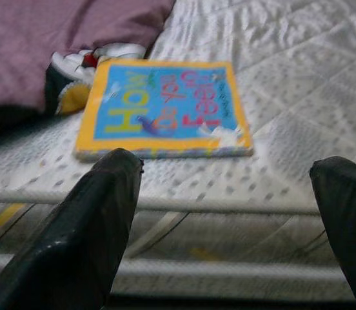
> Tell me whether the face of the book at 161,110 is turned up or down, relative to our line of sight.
Up.
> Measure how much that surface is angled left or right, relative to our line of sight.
3 deg left.
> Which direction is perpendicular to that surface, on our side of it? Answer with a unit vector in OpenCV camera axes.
(0.00, -0.62, -0.78)
